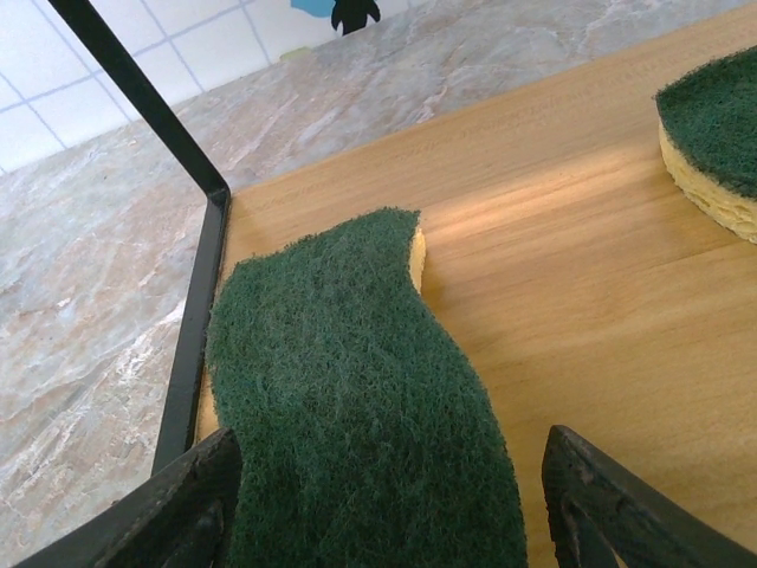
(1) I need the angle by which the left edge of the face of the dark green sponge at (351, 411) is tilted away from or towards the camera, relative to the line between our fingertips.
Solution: 17° away
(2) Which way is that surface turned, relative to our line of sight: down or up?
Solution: up
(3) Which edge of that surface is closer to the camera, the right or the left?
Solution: right
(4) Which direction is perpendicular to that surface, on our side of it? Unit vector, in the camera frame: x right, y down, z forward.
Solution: (-0.32, -0.62, -0.72)
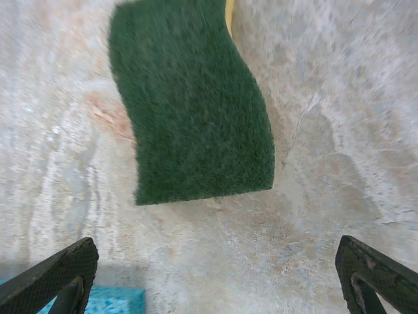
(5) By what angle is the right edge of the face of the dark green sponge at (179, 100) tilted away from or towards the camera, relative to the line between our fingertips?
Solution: 16° towards
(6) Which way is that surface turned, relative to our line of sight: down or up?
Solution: up
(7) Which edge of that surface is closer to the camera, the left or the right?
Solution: right
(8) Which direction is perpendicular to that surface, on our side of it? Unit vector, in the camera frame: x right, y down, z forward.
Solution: (-0.30, -0.10, -0.95)
